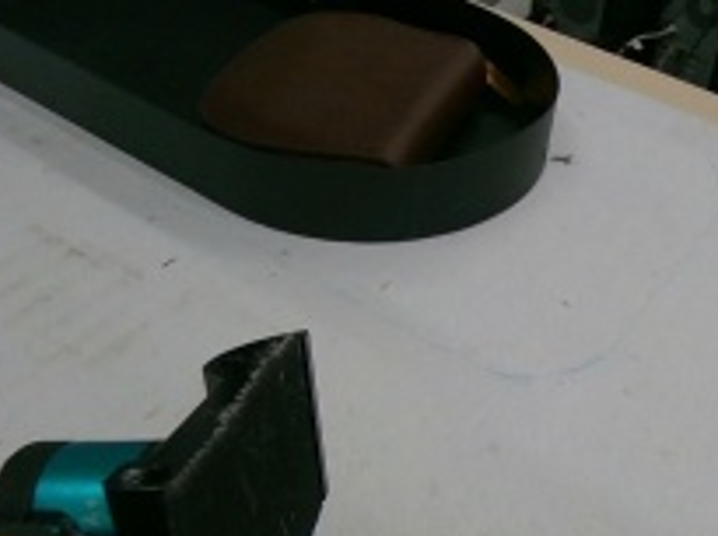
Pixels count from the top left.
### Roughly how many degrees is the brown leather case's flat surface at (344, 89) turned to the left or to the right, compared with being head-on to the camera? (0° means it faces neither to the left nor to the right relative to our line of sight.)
to the left by 7 degrees

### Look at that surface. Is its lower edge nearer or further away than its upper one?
nearer

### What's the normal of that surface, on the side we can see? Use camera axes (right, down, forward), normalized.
x=-0.06, y=-0.77, z=-0.64

